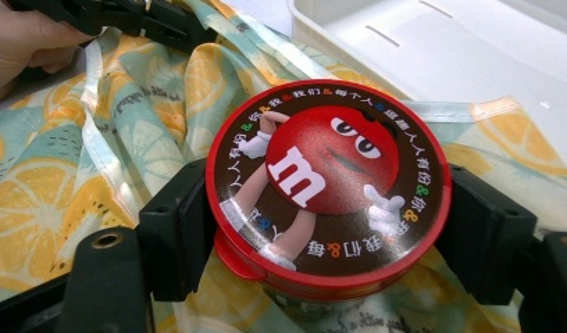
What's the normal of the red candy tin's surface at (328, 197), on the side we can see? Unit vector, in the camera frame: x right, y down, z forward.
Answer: [-0.05, -0.47, -0.88]
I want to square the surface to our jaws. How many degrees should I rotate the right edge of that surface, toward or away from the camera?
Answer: turn it away from the camera by 2°
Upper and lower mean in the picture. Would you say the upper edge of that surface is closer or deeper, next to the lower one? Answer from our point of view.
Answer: deeper
